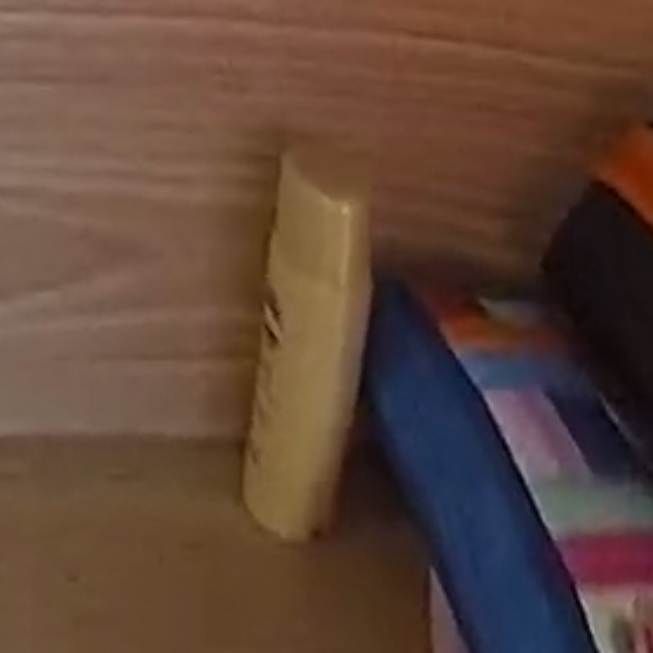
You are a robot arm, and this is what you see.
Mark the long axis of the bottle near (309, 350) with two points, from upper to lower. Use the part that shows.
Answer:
(327, 162) and (281, 538)
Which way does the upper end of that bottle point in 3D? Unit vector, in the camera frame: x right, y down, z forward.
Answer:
[0.14, -0.90, -0.42]
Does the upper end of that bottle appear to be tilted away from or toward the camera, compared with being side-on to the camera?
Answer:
toward
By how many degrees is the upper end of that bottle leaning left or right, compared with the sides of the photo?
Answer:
right by 7°
